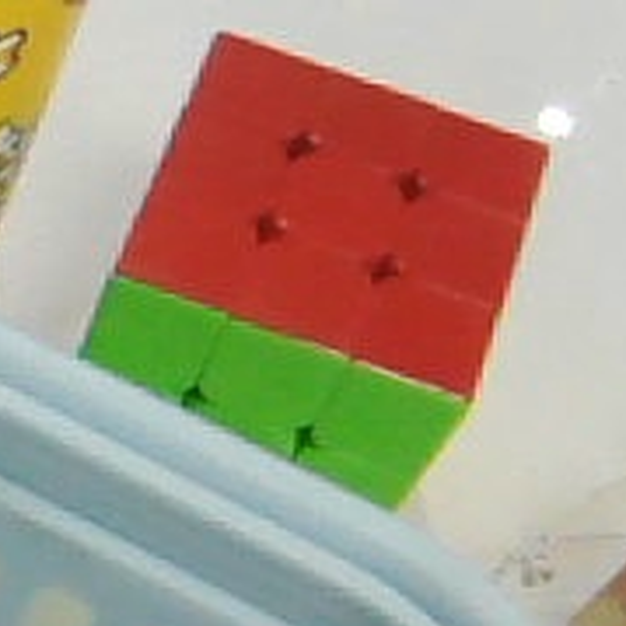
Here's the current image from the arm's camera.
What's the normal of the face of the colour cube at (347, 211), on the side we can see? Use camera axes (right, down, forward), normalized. (0.32, -0.62, -0.72)
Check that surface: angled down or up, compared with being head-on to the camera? up
